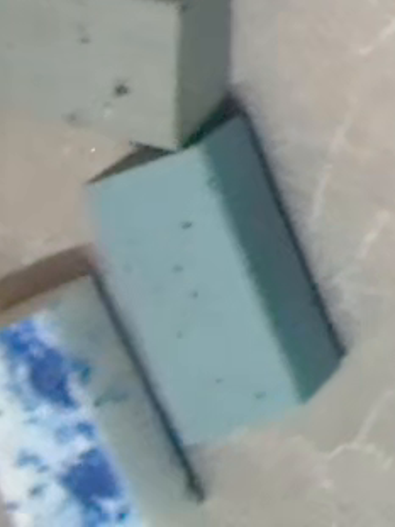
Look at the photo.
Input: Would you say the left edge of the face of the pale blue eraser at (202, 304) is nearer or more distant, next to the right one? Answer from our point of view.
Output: more distant
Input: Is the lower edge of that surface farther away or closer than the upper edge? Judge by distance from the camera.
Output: farther away
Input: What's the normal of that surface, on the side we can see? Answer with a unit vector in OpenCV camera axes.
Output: x=-0.64, y=0.50, z=-0.58
